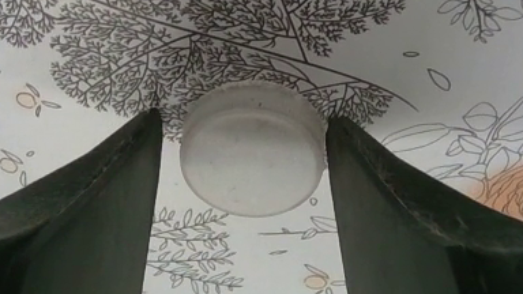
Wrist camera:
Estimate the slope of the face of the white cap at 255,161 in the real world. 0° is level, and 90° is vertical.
3 deg

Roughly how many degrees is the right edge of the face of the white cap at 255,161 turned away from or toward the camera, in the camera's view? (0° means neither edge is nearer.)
5 deg toward

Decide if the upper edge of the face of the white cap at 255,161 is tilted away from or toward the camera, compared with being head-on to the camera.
toward

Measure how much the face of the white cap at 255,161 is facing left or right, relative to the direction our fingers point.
4 deg left

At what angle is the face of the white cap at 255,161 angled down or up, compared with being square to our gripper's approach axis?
21 deg up

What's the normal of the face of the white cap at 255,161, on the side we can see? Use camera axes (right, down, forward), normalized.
x=-0.06, y=0.62, z=-0.78

